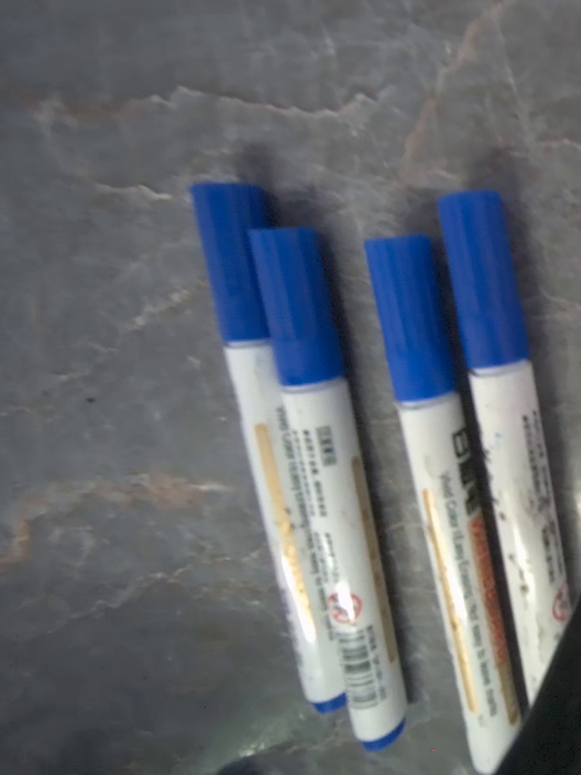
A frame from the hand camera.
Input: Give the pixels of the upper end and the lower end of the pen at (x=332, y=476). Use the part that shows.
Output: (x=285, y=228) and (x=383, y=749)
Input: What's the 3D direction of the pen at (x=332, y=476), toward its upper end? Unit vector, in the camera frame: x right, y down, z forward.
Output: x=-0.18, y=-0.96, z=-0.21
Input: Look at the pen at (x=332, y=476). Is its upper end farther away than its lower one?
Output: no
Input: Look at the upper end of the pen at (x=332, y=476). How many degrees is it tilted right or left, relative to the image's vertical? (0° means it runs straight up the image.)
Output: left by 11 degrees
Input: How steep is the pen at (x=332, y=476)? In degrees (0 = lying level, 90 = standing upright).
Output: 1 degree
